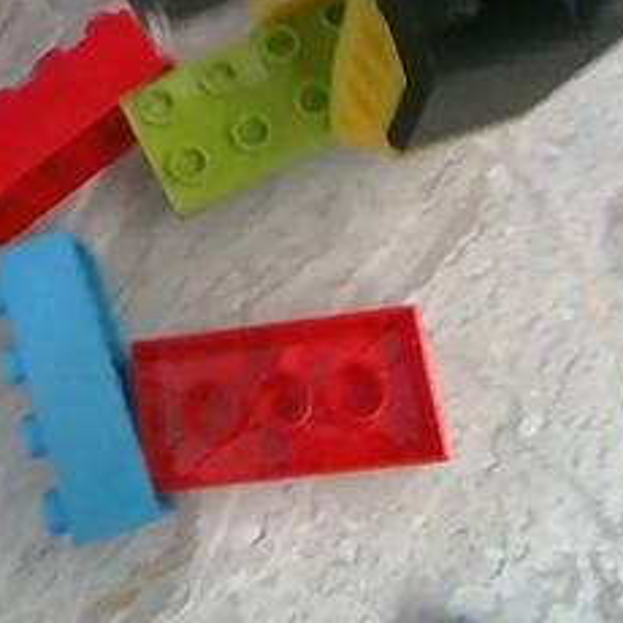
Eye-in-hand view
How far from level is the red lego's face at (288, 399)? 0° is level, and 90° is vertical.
2°
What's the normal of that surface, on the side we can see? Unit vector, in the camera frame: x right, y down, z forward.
x=0.01, y=-0.11, z=-0.99
